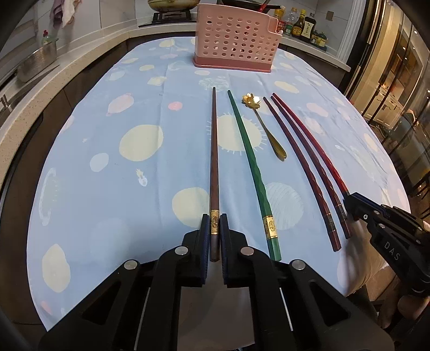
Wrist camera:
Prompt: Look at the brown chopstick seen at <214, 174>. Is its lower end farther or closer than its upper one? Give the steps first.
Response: Ends: lower <214, 261>; upper <213, 87>
Axis, upper to lower (right, down, forward): (0.01, 0.83, -0.56)
Result: closer

